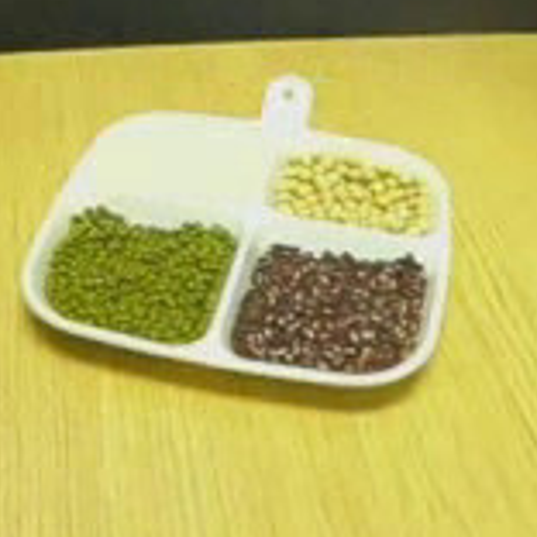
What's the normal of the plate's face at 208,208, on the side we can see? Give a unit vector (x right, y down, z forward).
[0.06, -0.73, -0.68]

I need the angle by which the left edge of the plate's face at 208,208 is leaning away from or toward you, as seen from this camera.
Toward me by 1 degree

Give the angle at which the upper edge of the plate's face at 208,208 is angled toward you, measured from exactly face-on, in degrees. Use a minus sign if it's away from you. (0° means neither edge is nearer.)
-50

